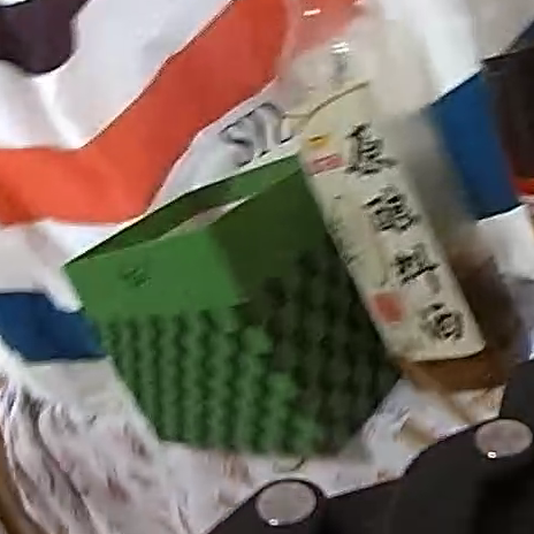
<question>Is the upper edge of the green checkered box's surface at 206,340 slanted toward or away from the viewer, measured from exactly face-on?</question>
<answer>Toward.</answer>
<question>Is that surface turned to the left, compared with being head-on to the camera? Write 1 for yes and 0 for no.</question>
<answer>1</answer>
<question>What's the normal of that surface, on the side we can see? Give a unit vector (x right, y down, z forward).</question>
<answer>(-0.62, 0.47, -0.64)</answer>
